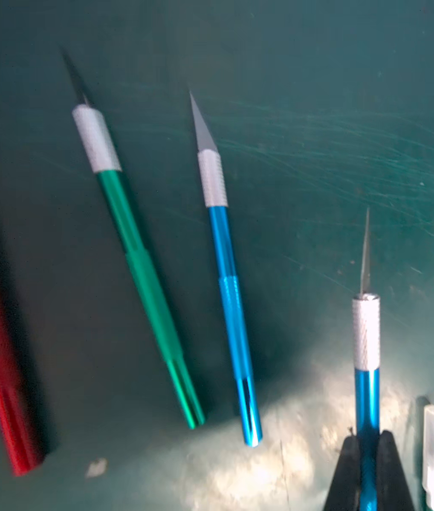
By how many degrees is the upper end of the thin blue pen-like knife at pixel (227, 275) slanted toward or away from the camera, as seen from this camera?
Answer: 0°
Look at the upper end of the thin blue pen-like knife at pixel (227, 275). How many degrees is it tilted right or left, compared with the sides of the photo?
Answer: 9° left
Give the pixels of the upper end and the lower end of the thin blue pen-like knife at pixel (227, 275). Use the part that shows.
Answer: (199, 93) and (254, 446)
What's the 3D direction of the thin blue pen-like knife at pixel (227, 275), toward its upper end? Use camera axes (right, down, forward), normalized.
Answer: (-0.14, -0.99, 0.06)
